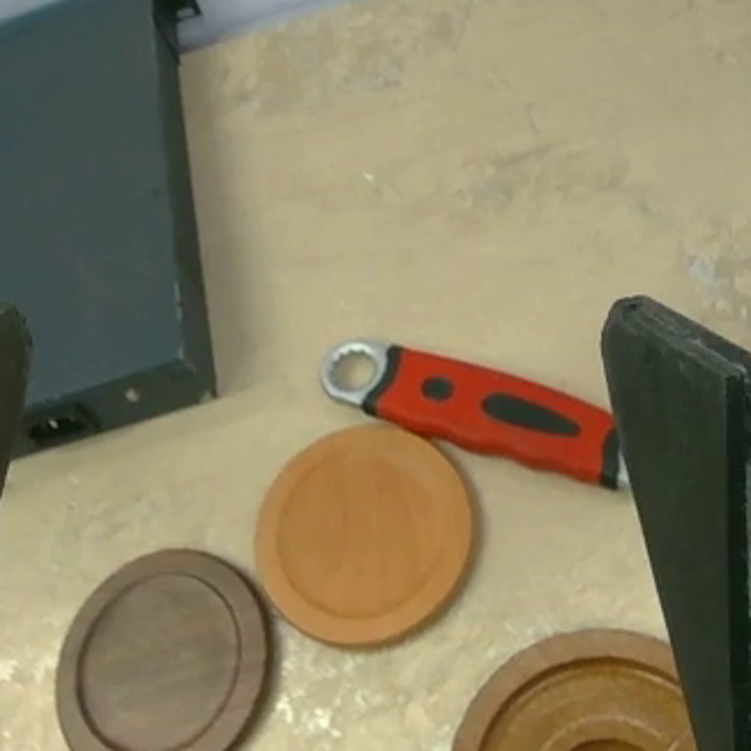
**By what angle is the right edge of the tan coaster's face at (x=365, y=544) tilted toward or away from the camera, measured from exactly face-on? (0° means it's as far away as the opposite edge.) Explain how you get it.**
Normal (right, down, forward): (-0.24, -0.48, -0.84)
Result: 15° toward

